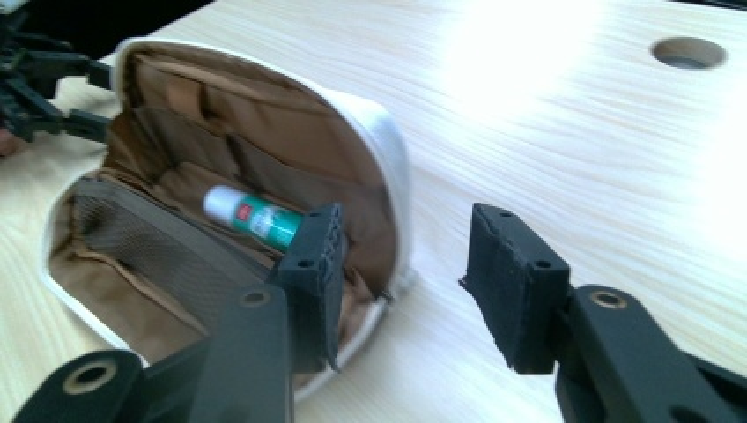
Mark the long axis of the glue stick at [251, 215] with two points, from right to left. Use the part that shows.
[294, 234] and [206, 196]

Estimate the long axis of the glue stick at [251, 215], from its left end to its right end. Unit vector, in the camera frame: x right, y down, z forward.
(0.87, 0.31, -0.39)

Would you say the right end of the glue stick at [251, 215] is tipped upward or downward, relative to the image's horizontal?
Down

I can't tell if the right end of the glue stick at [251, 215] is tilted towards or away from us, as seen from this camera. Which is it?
Towards

